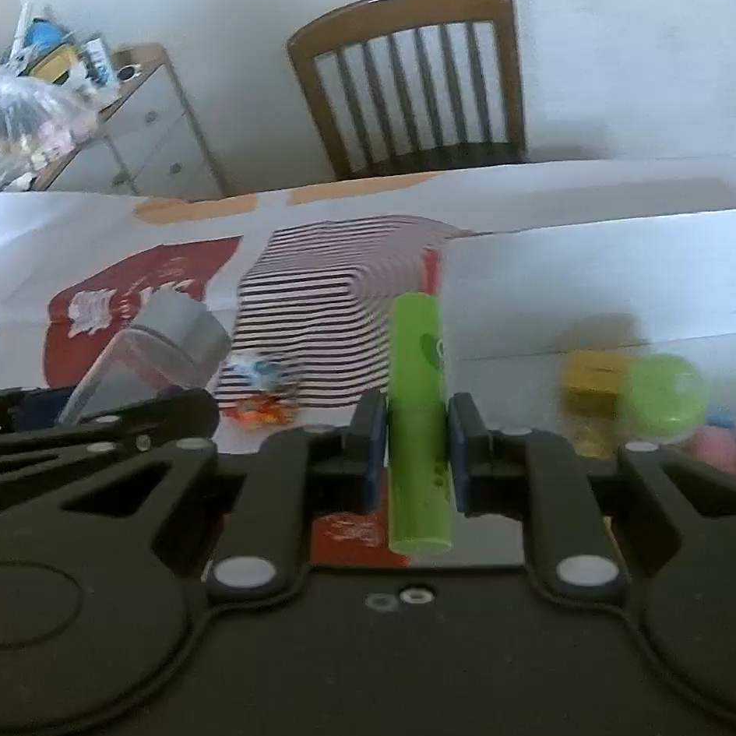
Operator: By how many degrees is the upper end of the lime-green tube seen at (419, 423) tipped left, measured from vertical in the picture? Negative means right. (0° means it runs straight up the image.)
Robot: 2
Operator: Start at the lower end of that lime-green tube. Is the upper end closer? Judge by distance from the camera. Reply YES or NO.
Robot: NO
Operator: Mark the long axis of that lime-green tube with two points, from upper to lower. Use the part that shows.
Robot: (413, 292) and (424, 553)
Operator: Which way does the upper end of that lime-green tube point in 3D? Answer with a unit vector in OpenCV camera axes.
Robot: x=0.02, y=-0.86, z=0.51
